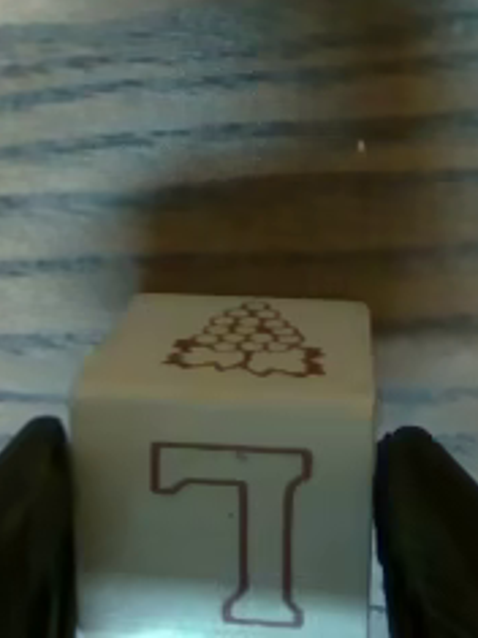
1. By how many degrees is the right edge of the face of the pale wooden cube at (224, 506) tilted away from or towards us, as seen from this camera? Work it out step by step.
Normal (right, down, forward): [-0.09, 0.25, -0.96]
Result: towards us by 7 deg
